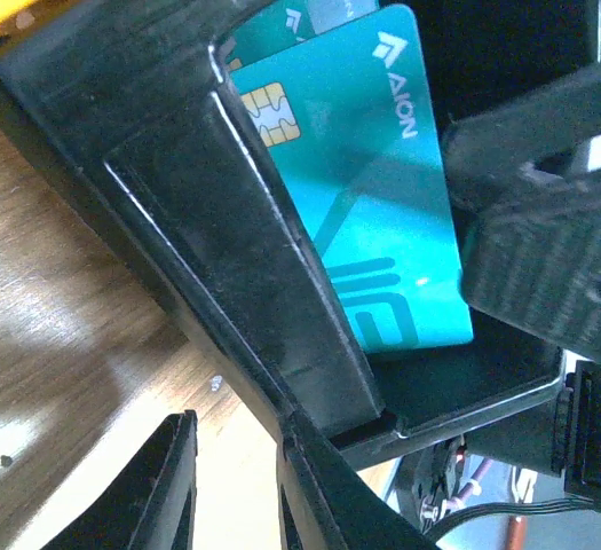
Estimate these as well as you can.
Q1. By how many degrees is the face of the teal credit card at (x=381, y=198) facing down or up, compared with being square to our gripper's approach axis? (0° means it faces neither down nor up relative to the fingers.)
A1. 19° down

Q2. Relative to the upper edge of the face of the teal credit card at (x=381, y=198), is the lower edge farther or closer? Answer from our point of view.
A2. Farther

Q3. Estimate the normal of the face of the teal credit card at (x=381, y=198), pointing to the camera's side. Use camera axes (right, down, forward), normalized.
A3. (-0.13, 0.68, -0.72)

